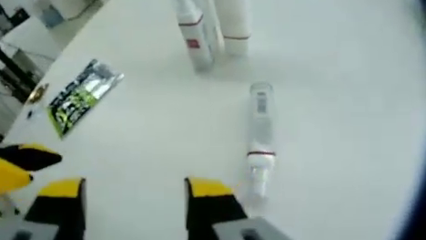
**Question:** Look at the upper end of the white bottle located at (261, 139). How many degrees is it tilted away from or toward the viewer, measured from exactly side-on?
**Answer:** Away from the viewer by 24°.

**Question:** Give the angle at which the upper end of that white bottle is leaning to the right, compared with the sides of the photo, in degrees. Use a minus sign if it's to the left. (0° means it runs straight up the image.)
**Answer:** 0

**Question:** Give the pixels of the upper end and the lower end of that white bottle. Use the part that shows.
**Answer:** (258, 82) and (258, 196)

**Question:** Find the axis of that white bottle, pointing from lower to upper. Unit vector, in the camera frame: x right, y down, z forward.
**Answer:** (0.07, -0.88, 0.47)

